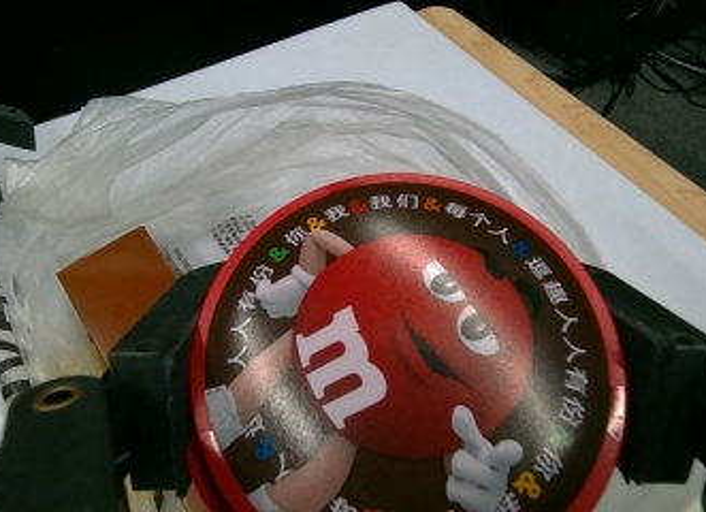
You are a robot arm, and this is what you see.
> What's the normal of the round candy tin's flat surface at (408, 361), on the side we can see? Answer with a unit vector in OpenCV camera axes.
[-0.04, -0.39, -0.92]
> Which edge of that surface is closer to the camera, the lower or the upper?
Lower.
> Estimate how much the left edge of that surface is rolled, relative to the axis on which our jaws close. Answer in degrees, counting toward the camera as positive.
-3
